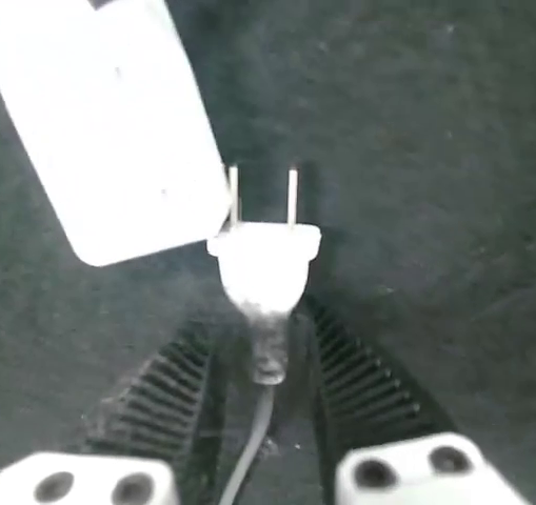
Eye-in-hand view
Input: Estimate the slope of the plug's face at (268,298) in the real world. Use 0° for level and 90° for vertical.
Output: 4 degrees
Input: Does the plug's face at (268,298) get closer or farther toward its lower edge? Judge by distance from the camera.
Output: farther
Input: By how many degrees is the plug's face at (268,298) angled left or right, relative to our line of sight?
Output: 2 degrees left
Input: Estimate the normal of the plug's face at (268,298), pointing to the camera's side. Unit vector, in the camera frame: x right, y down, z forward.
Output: (-0.03, 0.49, -0.87)
